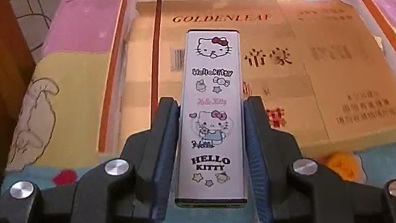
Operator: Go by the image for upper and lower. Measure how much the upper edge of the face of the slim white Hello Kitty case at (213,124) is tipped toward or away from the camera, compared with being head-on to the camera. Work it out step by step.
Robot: Normal (right, down, forward): [-0.04, -0.44, -0.90]
Result: away from the camera by 23 degrees
